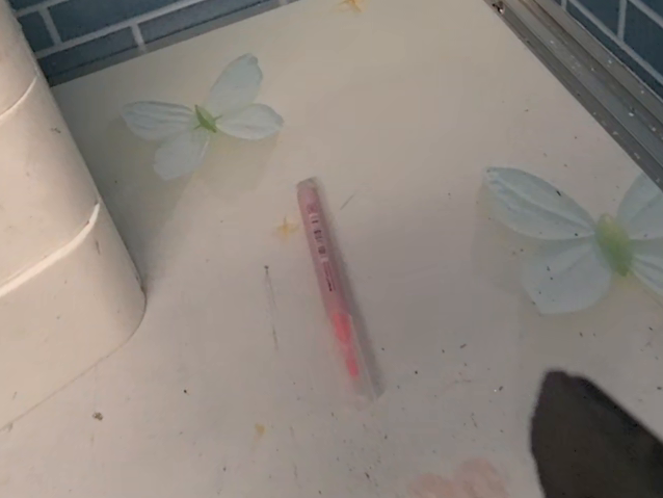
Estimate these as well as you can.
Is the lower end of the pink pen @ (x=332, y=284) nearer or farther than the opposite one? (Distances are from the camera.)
nearer

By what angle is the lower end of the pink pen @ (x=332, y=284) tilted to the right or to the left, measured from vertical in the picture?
right by 16°

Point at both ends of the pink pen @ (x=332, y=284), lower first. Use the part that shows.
(x=364, y=399) and (x=302, y=180)

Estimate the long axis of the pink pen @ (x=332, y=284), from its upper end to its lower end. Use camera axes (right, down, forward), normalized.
(0.23, 0.79, -0.57)

